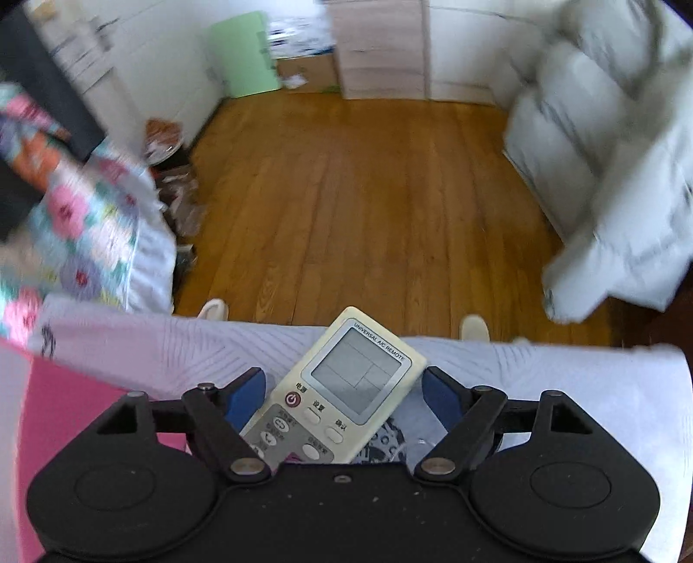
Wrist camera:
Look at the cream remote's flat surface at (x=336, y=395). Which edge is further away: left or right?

the left edge

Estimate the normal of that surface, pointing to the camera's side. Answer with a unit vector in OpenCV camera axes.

[-0.11, -0.45, -0.88]

